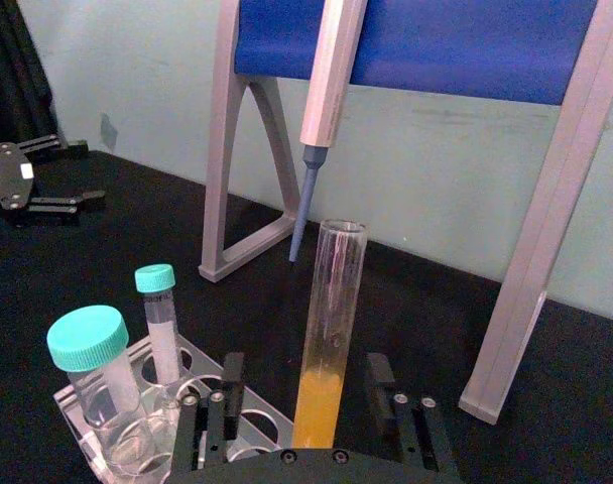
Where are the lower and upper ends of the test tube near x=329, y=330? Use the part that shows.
x=311, y=450 and x=344, y=220
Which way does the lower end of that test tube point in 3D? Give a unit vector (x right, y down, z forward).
[-0.11, 0.95, 0.31]
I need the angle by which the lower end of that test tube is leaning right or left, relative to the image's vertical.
left by 8°
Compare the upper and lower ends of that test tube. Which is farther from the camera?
the lower end
